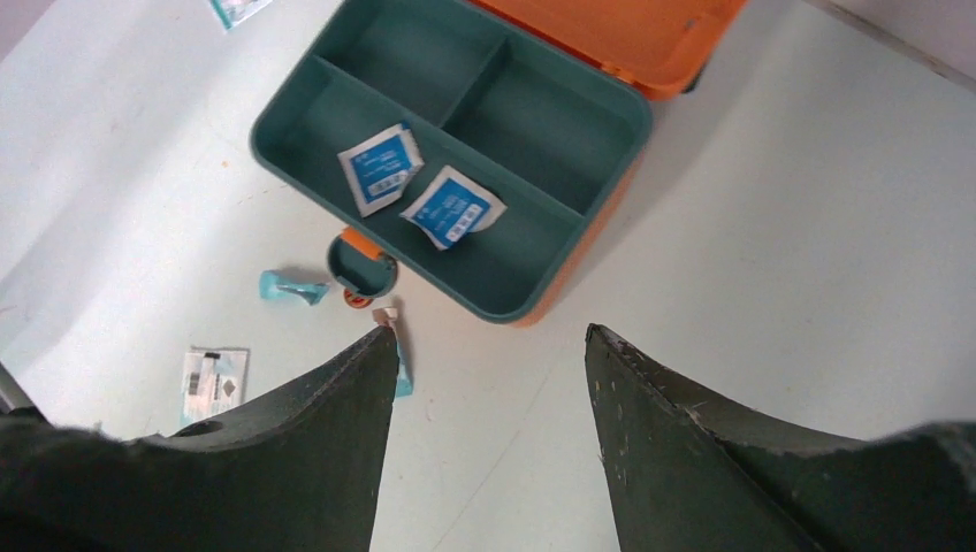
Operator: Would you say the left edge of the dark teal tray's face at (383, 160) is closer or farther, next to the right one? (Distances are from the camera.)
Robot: farther
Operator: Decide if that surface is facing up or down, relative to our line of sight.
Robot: up
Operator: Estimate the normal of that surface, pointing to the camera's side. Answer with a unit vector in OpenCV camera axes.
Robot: (-0.17, -0.18, -0.97)
